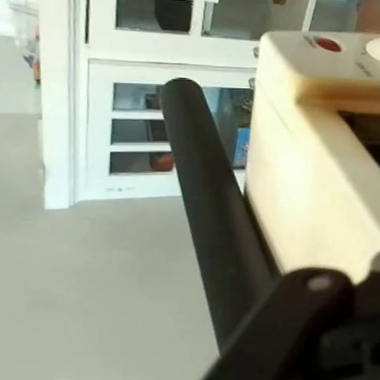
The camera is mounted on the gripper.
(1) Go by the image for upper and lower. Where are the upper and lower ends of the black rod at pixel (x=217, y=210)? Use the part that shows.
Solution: (x=175, y=79) and (x=258, y=339)
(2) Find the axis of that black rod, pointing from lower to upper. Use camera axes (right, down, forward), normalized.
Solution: x=-0.13, y=-0.51, z=0.85
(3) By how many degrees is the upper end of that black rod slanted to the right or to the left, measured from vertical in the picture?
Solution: 18° left
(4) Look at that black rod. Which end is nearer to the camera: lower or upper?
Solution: lower
